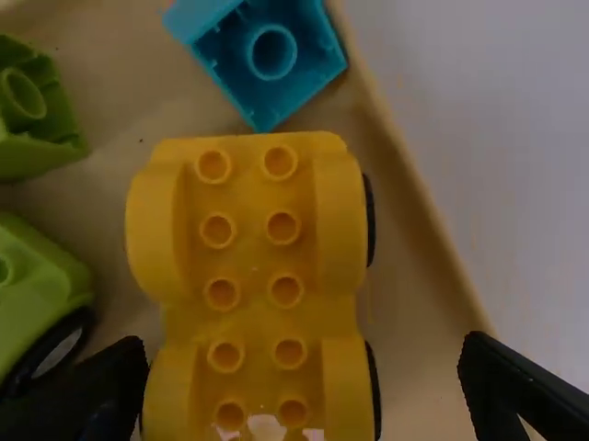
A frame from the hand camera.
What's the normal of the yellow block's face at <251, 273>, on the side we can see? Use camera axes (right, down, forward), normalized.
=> x=-0.01, y=0.01, z=-1.00
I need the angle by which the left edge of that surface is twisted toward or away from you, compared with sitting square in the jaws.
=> 1 deg toward
